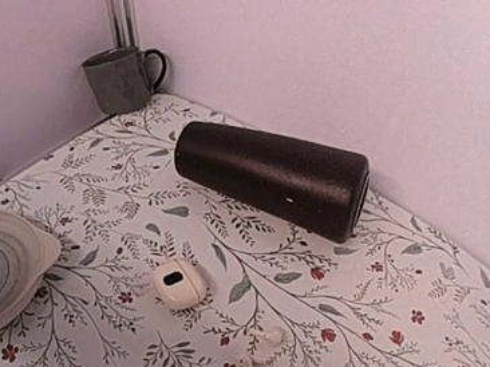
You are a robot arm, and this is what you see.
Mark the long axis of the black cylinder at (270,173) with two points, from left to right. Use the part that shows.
(177,144) and (362,208)
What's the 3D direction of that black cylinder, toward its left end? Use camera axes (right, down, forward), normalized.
[-0.87, -0.29, 0.39]
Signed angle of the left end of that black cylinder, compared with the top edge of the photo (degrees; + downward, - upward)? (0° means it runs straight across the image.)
-19
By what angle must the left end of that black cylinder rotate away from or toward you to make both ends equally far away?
turn it toward me by 21 degrees
